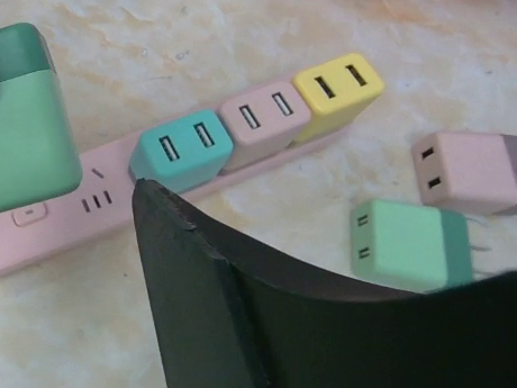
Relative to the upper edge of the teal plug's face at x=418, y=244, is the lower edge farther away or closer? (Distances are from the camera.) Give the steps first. Normal (right, down, forward): [0.30, -0.31, -0.90]
Result: closer
